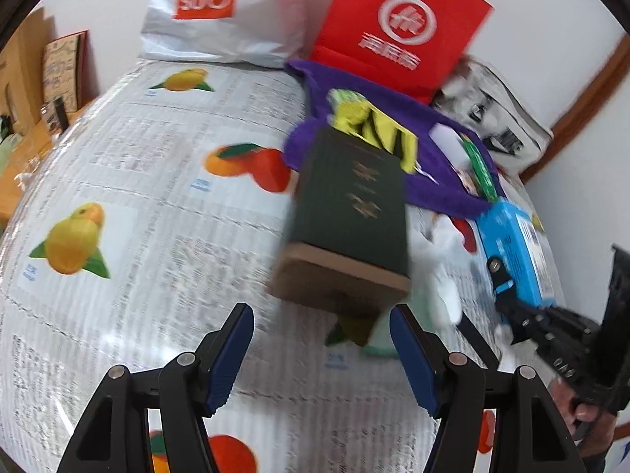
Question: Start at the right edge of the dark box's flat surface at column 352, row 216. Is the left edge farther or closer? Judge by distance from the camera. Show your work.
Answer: Normal (right, down, forward): [0.31, -0.48, -0.82]
Result: closer

